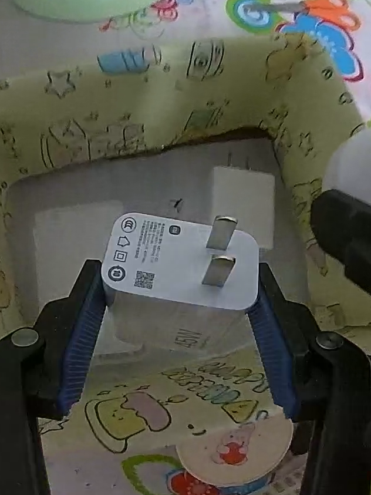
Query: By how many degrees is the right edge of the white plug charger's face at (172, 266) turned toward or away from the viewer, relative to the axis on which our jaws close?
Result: 3 deg away
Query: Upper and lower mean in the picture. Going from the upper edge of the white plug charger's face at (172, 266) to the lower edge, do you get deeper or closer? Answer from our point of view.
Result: Closer
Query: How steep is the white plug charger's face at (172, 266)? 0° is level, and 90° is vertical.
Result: 20 deg
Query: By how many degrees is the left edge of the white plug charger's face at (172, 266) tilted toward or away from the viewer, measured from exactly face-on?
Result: 4 deg toward
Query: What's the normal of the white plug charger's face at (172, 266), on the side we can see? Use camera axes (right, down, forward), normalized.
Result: x=0.09, y=-0.48, z=-0.87
